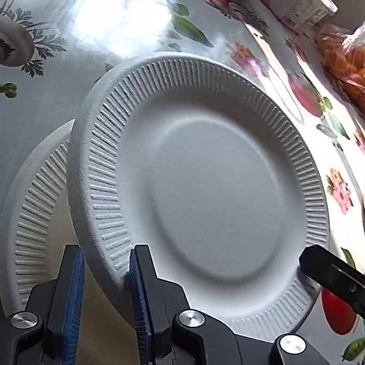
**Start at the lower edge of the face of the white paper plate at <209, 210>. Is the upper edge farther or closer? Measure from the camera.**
Farther

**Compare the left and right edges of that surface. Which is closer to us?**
Left

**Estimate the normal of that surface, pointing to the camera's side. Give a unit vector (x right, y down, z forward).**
[0.54, -0.33, -0.77]

